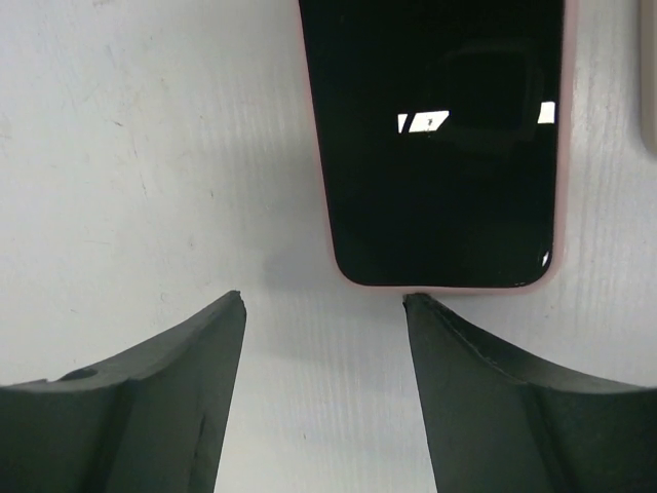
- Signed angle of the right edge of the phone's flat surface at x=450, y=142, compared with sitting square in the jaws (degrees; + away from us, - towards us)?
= -17
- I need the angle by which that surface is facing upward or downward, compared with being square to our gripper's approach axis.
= 29° up
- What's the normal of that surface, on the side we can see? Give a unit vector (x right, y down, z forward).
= x=-0.29, y=0.34, z=-0.89
